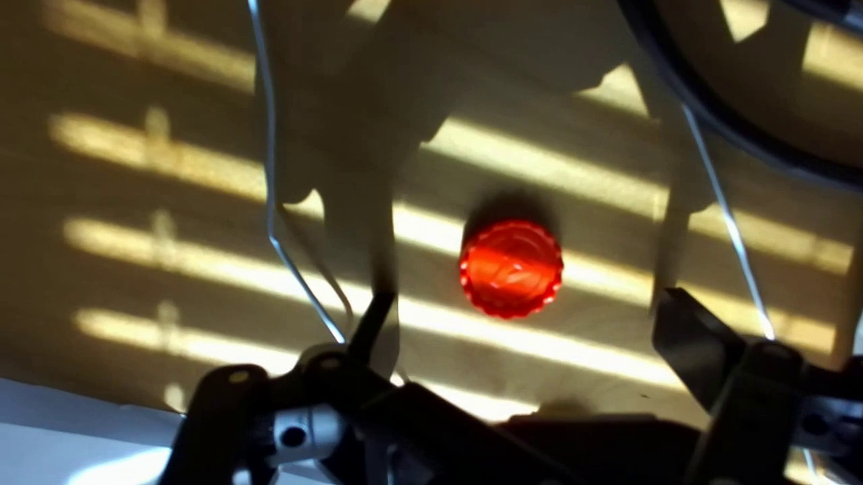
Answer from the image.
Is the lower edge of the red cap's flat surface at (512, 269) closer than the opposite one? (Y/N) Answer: N
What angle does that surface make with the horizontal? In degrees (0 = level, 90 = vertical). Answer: 3°
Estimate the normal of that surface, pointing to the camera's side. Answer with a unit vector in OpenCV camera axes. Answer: x=0.04, y=0.30, z=-0.95
